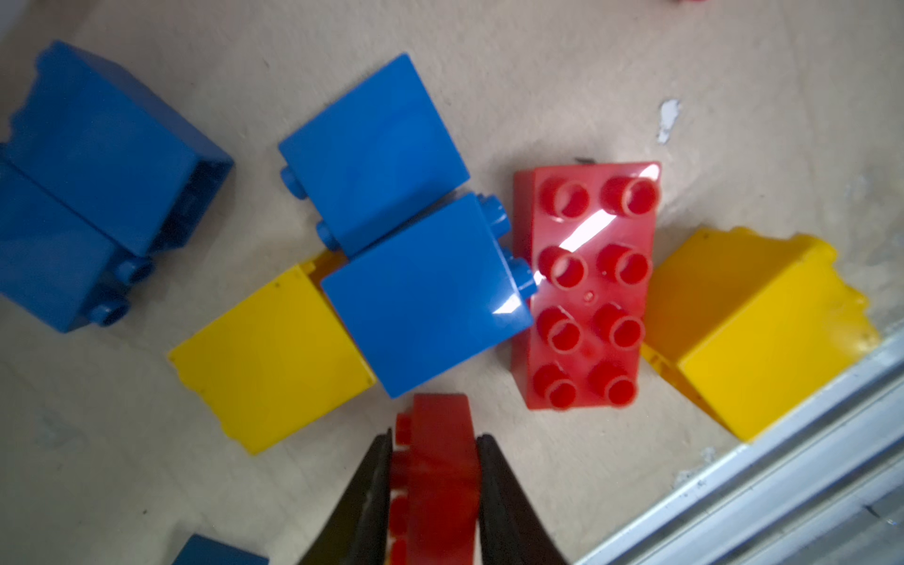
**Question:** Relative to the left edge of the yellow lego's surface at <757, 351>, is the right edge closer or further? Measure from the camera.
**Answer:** further

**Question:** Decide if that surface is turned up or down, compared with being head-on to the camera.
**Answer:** down

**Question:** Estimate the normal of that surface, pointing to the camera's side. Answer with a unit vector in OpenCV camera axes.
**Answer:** (0.07, 0.27, -0.96)

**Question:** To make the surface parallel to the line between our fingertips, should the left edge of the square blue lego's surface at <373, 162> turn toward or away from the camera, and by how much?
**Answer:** 0°

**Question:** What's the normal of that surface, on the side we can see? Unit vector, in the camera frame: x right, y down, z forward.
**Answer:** (0.05, 0.28, -0.96)

